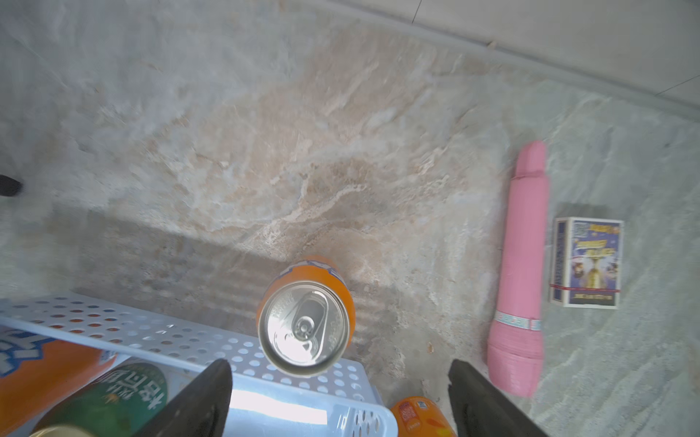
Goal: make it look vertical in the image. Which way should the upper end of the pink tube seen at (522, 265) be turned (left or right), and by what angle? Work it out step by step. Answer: Ends: upper (532, 141); lower (511, 393)
Result: Turn it 5° left.
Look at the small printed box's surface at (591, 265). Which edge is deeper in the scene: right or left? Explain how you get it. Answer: Normal (right, down, forward): [0.10, -0.05, -0.99]
Result: Right.
